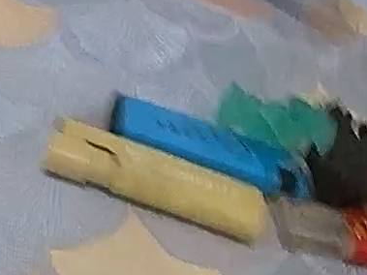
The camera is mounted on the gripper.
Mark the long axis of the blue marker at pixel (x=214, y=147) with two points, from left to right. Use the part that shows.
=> (x=112, y=110) and (x=314, y=188)
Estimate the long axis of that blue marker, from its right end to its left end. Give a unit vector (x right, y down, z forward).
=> x=-0.92, y=-0.32, z=-0.22
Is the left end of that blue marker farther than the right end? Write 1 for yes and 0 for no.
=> 0
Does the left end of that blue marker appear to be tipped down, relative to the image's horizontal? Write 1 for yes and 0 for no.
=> 0
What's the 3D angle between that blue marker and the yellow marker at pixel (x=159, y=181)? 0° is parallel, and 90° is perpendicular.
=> 2 degrees
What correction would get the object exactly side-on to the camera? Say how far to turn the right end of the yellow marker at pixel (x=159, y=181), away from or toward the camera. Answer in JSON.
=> {"turn": "toward", "degrees": 11}
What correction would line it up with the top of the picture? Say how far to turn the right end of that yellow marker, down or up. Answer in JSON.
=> {"turn": "up", "degrees": 21}
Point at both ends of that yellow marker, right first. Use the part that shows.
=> (x=268, y=224) and (x=49, y=140)
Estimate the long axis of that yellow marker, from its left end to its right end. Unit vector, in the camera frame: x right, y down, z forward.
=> x=0.92, y=0.34, z=0.19
